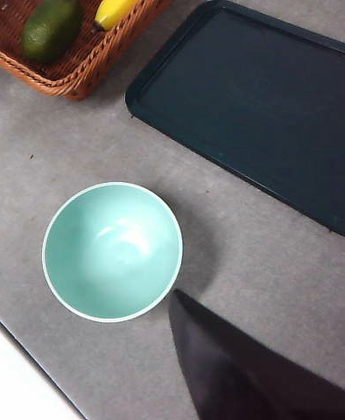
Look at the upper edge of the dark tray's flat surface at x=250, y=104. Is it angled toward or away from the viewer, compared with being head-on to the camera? Away from the viewer
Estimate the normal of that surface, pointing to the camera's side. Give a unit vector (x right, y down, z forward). [-0.11, -0.34, -0.93]
